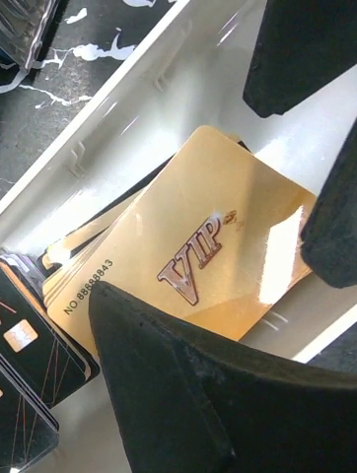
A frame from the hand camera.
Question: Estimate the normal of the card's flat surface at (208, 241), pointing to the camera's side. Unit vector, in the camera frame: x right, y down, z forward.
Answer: [0.18, -0.03, -0.98]

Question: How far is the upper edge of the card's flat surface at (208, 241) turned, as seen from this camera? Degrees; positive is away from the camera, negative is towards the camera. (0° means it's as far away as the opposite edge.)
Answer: 1

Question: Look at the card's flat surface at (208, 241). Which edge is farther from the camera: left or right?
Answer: the right edge

